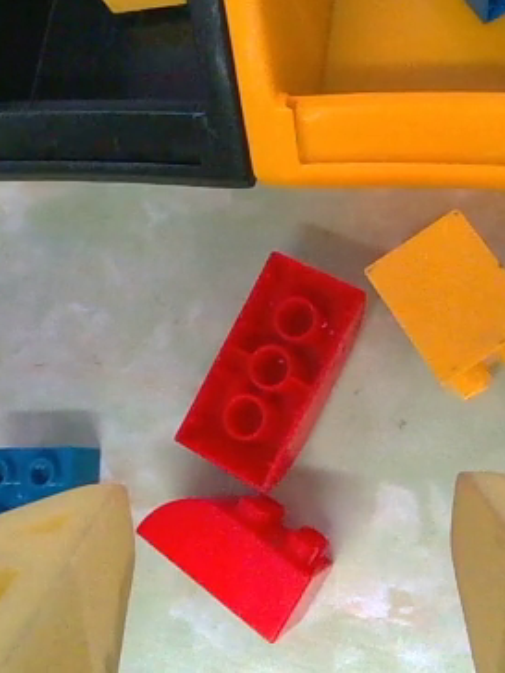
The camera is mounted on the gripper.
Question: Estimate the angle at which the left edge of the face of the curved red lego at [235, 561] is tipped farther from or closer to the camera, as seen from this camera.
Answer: 18° farther from the camera.

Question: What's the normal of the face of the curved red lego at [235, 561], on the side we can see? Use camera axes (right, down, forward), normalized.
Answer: x=-0.29, y=-0.14, z=-0.95

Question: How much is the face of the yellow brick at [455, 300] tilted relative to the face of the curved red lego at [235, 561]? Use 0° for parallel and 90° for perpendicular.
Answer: 1°.

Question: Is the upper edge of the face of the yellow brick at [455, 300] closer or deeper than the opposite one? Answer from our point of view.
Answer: Deeper.

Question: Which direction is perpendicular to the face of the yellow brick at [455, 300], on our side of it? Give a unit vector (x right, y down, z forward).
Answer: x=-0.30, y=-0.16, z=-0.94

